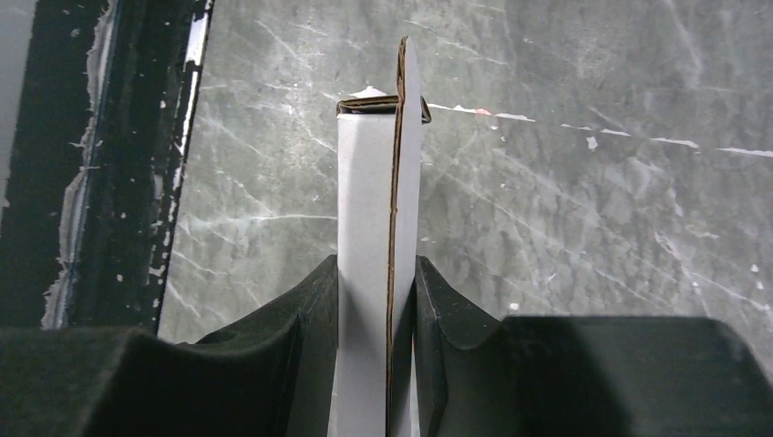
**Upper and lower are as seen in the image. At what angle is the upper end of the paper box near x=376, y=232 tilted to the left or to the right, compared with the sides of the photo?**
Right by 2°

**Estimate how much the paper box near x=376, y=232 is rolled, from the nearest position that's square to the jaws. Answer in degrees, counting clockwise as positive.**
3

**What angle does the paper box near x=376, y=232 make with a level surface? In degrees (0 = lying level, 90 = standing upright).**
9°

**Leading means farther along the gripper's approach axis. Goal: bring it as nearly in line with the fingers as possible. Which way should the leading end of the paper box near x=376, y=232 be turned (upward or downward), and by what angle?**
Turn it down by 49°

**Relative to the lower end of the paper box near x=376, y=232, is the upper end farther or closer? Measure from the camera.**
Closer

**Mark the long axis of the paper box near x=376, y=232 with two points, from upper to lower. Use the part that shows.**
x=381, y=36 and x=370, y=436

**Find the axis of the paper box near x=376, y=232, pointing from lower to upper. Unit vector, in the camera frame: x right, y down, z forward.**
x=0.03, y=-0.99, z=-0.15

